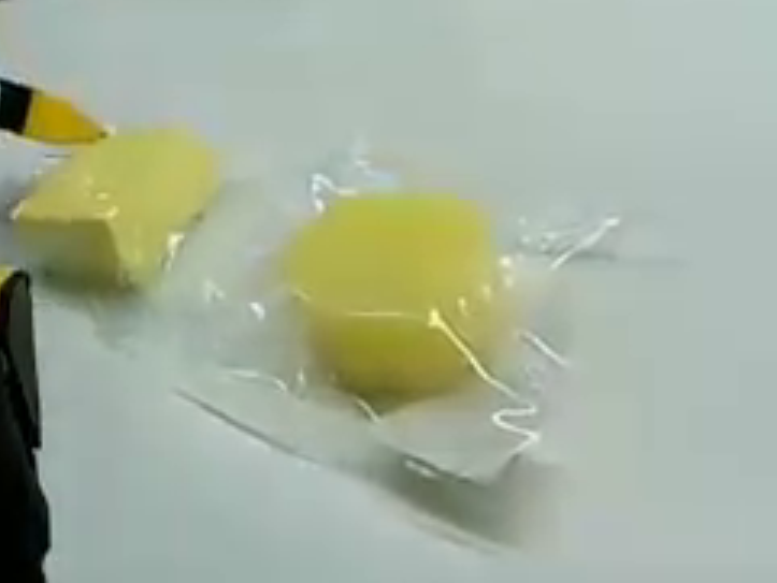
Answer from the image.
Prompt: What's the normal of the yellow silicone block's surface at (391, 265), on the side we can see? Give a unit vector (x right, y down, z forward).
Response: x=-0.25, y=-0.63, z=-0.73

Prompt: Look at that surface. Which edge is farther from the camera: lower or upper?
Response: the upper edge

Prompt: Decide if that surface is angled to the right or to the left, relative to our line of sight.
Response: left

